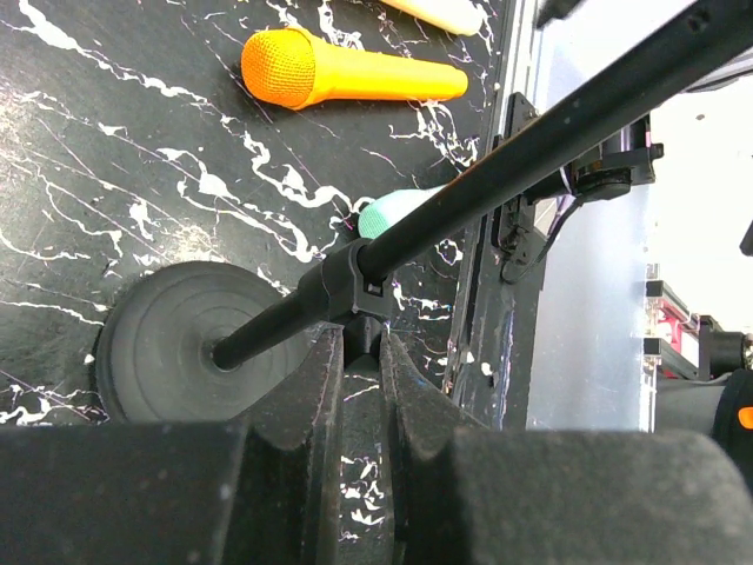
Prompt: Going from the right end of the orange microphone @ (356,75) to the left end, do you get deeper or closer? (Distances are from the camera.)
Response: Closer

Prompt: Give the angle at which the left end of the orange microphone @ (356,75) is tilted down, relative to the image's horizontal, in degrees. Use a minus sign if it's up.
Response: -5

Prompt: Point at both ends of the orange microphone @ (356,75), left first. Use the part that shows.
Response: (241,65) and (467,86)

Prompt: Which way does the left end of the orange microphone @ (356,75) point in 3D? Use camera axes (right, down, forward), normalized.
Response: [-0.61, 0.27, -0.74]

